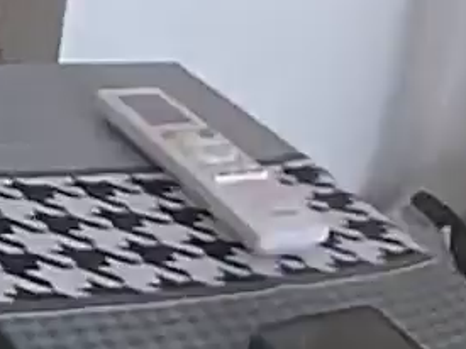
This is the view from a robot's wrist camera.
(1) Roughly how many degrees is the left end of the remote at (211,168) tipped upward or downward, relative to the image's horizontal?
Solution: 39° up
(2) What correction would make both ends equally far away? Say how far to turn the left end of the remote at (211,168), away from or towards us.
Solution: turn it 46° towards us
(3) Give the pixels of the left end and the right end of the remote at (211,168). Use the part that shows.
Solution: (102,84) and (316,254)
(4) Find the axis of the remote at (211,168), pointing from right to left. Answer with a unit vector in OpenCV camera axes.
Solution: (-0.59, -0.42, 0.69)
